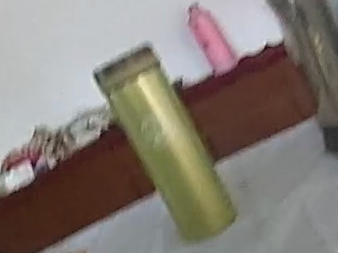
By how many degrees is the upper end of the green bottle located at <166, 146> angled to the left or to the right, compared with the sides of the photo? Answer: Left by 30°
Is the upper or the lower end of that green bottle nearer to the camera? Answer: Upper
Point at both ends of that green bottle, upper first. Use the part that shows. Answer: <115, 60> and <216, 234>
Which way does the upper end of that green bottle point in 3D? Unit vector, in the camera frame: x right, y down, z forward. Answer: [-0.49, -0.86, -0.12]
